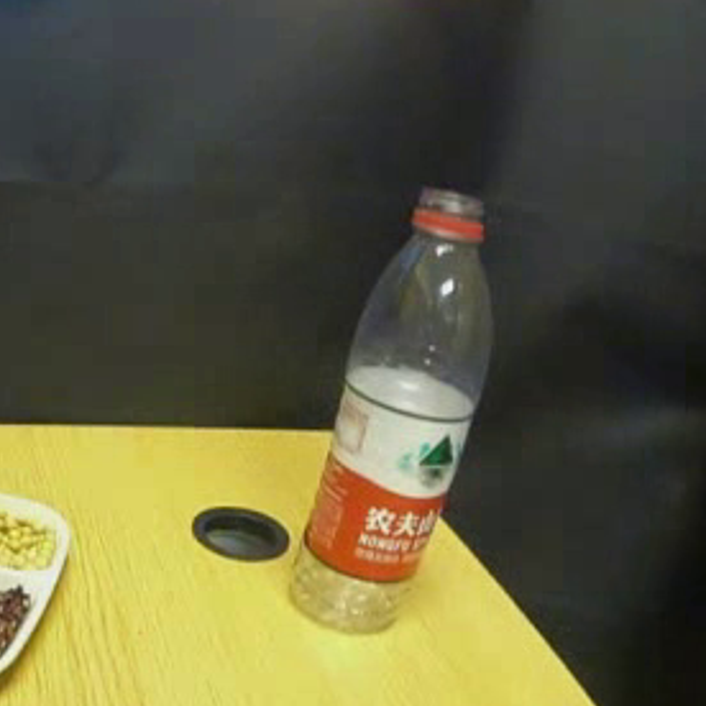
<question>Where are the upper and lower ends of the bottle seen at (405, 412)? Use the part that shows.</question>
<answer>(453, 193) and (329, 625)</answer>
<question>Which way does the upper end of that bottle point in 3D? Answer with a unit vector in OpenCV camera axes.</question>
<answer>(0.24, -0.97, -0.10)</answer>
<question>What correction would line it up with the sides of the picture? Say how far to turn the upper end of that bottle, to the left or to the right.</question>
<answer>Turn it left by 16 degrees</answer>
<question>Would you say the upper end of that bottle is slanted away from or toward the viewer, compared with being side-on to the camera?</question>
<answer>Toward</answer>
